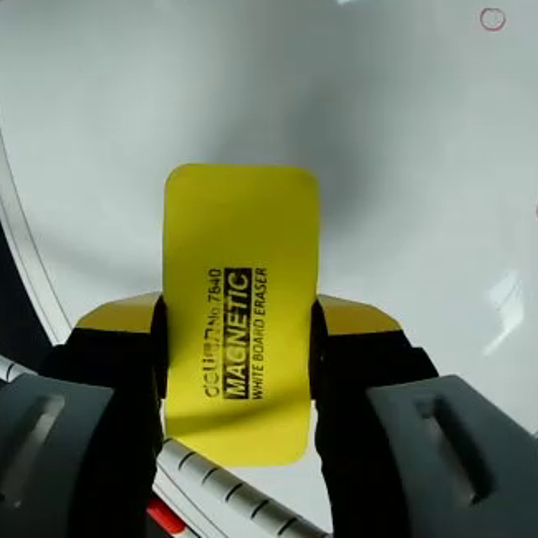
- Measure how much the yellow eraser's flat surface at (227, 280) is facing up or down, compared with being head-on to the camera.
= Down by 6 deg
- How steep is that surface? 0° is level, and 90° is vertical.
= 7 deg
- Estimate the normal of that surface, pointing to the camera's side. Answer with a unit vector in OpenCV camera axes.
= [0.10, 0.07, -0.99]
